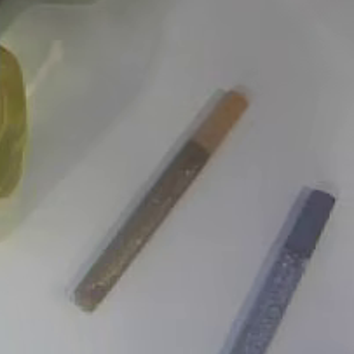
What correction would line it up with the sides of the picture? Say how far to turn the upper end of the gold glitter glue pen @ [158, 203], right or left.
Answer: Turn it left by 37 deg
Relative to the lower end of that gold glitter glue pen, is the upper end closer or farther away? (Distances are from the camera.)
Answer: Farther away
